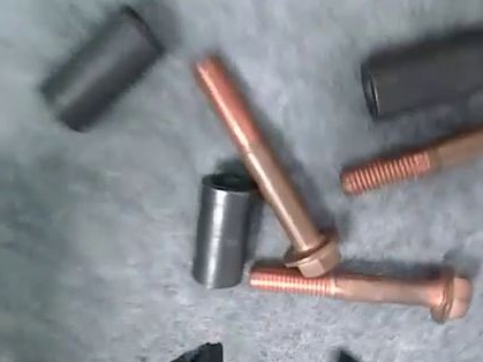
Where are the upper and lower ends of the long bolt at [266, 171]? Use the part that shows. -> [203, 59] and [325, 273]
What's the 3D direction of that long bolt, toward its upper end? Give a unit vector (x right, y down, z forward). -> (-0.51, -0.85, -0.12)
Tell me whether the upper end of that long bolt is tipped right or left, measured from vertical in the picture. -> Left
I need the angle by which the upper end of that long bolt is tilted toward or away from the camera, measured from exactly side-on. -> Toward by 8 degrees
